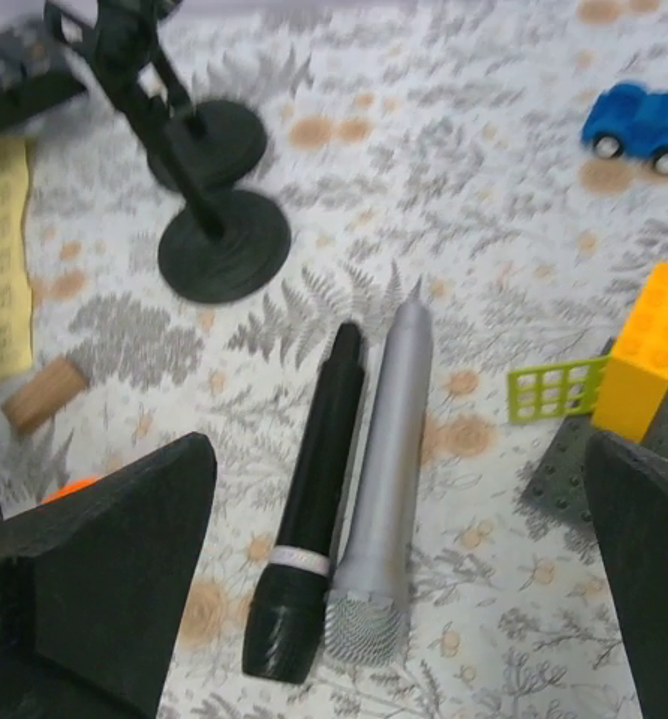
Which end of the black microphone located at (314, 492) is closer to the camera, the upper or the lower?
the lower end
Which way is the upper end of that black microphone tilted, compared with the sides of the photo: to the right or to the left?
to the right
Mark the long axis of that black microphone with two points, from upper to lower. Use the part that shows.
(351, 322) and (274, 680)
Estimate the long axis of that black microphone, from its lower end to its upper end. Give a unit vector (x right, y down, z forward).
x=0.19, y=-0.85, z=0.50
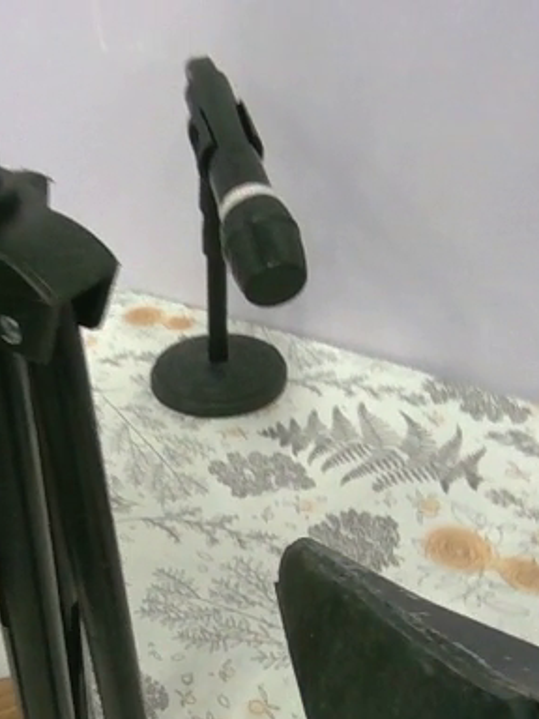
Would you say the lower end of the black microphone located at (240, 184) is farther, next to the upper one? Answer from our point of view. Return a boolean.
false
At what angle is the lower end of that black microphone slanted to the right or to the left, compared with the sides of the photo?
to the right by 19°
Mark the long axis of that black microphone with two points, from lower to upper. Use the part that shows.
(280, 303) and (196, 57)
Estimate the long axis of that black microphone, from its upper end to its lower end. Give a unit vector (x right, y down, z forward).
x=0.24, y=0.75, z=-0.61
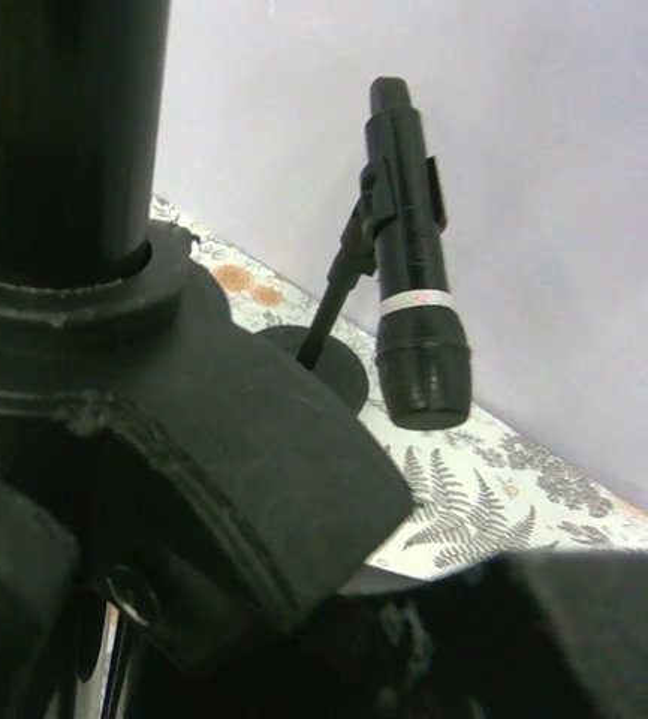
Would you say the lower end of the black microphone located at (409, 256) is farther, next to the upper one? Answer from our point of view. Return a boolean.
false
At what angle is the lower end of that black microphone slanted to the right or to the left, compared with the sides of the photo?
to the right by 8°
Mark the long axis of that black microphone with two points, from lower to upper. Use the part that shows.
(432, 429) and (385, 76)
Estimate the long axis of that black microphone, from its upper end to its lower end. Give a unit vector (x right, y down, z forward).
x=0.06, y=0.91, z=-0.41
